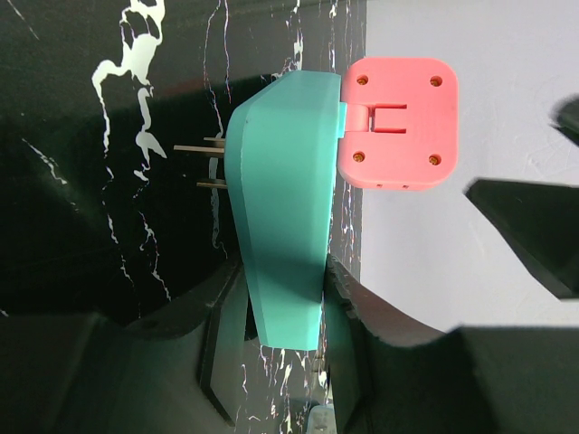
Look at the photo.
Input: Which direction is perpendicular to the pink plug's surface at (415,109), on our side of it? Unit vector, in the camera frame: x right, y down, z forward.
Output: x=-0.15, y=-0.15, z=-0.98
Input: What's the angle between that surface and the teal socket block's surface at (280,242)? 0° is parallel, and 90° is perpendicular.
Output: 52 deg
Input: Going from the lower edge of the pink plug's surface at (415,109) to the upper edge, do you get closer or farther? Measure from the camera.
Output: Farther
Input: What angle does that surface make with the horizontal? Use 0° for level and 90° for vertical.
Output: 78 deg
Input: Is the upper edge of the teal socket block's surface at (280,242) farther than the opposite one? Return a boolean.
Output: False
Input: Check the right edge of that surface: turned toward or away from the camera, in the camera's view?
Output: Toward
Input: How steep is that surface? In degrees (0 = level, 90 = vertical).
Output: 80 deg
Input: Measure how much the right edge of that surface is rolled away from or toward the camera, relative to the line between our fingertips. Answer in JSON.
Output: {"direction": "toward", "degrees": 7}
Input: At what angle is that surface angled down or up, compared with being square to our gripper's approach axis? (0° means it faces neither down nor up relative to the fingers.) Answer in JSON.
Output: {"direction": "up", "degrees": 5}
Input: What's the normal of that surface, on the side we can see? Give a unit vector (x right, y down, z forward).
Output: x=-0.13, y=0.69, z=-0.71
